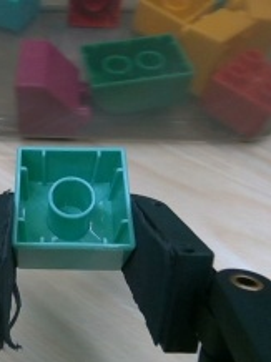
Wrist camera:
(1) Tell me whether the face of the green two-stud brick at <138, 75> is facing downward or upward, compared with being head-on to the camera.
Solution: down
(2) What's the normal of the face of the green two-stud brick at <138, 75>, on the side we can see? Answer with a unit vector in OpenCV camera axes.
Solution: [0.09, 0.86, -0.50]
